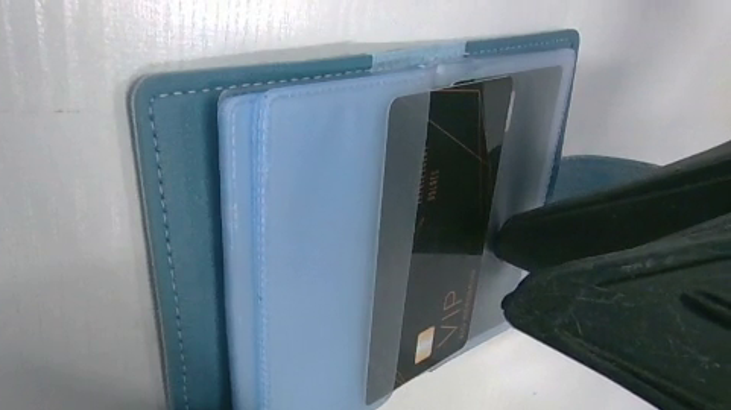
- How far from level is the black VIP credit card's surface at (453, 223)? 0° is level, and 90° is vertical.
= 2 degrees.
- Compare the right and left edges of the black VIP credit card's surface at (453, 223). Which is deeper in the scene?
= Right.
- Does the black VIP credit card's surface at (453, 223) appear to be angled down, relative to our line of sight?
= Yes.
